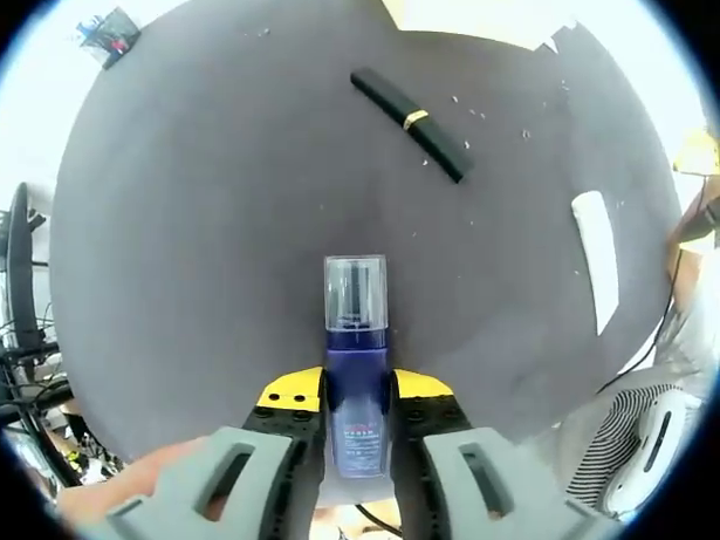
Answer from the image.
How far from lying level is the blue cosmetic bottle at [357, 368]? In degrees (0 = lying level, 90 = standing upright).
1 degree.
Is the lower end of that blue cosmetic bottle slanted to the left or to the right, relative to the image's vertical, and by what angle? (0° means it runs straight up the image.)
1 degree to the right.
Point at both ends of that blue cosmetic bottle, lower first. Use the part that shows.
[358, 477] and [355, 256]
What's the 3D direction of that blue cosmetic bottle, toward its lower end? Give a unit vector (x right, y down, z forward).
(0.02, 1.00, -0.01)
